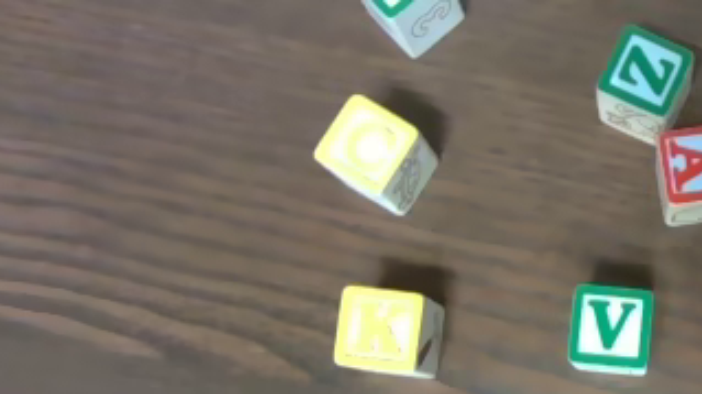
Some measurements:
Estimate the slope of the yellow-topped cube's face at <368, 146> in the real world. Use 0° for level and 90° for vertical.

2°

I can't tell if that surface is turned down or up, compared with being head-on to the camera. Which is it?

up

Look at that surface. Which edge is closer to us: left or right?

right

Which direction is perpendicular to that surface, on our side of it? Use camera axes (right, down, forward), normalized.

(-0.35, -0.26, -0.90)

